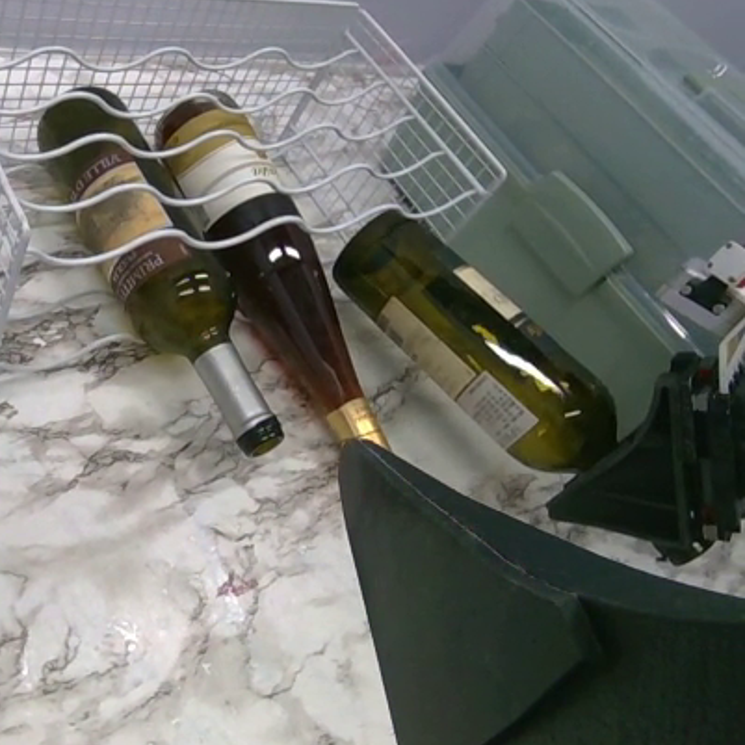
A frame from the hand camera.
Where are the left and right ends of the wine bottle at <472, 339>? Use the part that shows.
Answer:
<358, 232> and <599, 459>
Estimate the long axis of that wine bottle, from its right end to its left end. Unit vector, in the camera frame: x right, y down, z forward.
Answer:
x=-0.67, y=-0.72, z=0.17
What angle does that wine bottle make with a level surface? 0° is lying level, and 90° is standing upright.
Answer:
5 degrees.
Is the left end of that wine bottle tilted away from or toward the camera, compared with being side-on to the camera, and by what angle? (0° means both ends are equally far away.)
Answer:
Away from the camera by 7 degrees.
